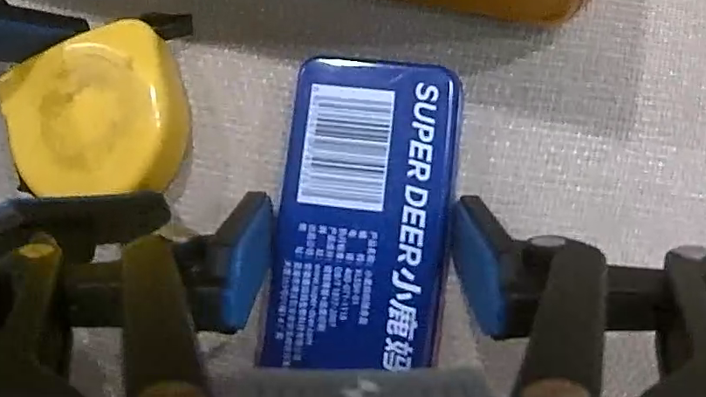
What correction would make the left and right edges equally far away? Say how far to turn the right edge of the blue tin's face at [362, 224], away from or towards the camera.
Turn it 6° away from the camera

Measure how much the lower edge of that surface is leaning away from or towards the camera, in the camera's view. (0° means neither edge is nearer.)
3° towards the camera

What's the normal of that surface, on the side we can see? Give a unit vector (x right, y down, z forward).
x=-0.11, y=-0.10, z=-0.99

